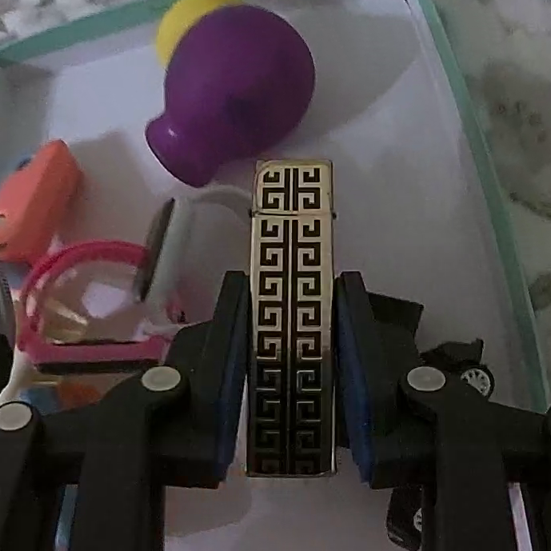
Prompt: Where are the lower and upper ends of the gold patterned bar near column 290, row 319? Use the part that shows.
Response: column 284, row 477 and column 294, row 160

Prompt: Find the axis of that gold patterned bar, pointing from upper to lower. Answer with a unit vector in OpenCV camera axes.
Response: (-0.04, 0.97, -0.23)

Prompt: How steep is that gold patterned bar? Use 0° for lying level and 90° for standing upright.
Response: 1°

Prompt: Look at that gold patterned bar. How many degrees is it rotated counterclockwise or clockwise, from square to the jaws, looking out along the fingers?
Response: 2° clockwise

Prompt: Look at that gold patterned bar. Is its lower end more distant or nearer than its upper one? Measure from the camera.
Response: nearer

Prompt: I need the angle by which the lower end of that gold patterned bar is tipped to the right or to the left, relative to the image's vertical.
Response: 2° to the left

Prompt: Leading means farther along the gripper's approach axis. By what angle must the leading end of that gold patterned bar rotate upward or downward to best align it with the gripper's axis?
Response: turn it 48° downward

